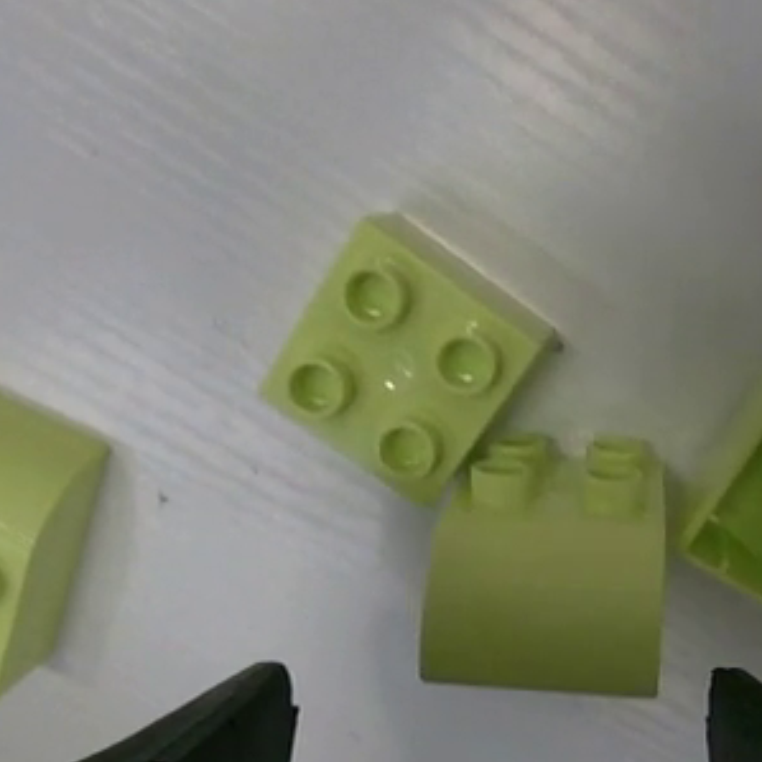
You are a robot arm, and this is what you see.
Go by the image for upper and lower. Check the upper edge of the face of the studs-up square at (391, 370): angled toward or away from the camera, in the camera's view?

toward the camera

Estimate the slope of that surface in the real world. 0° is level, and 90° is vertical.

1°

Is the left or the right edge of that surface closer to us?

the right edge

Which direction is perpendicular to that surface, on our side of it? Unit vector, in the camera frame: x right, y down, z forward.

[-0.24, 0.20, -0.95]

